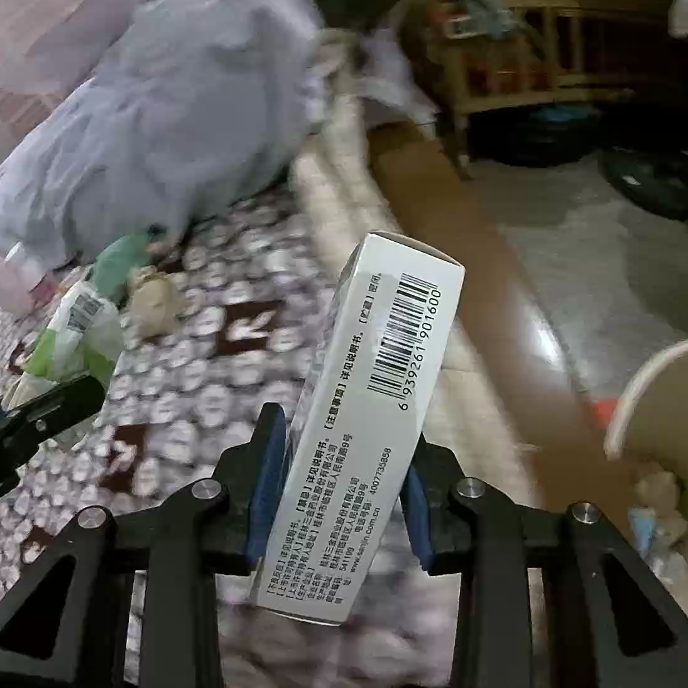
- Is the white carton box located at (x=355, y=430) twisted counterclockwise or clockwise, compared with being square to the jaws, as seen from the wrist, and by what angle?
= Clockwise by 17°
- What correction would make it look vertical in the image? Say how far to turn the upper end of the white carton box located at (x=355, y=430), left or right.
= Turn it left by 17°
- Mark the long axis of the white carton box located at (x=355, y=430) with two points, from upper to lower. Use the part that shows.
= (x=407, y=238) and (x=294, y=617)
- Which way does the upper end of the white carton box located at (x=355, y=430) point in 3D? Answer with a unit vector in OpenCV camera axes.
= (0.27, -0.96, 0.06)
